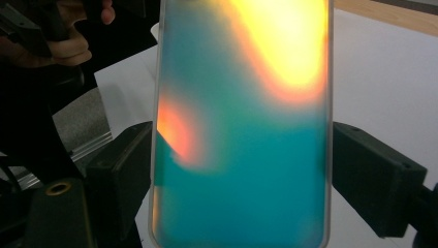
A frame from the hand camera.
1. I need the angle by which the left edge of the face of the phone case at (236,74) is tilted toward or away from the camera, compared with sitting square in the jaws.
Away by 2 degrees
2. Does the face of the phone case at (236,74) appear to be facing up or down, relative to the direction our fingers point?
Up
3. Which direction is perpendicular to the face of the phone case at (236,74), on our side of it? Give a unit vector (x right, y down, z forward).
[-0.02, -0.06, -1.00]
